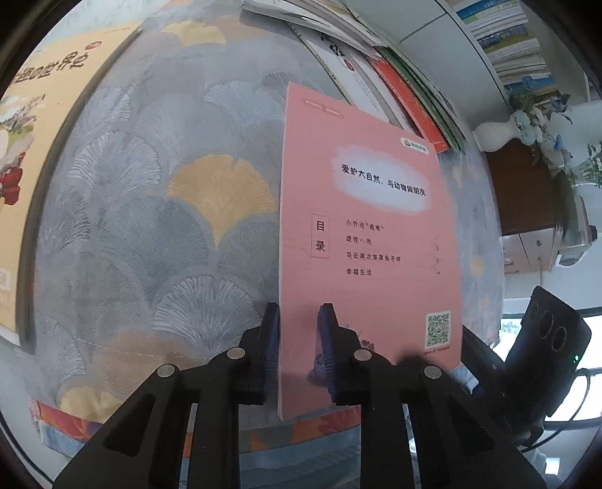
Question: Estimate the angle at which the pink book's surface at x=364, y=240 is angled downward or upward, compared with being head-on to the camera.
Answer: up by 15 degrees

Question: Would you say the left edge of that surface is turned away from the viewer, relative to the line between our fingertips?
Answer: no

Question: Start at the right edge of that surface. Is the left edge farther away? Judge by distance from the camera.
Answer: no

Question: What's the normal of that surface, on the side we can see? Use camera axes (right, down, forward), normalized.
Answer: (0.34, -0.20, -0.92)

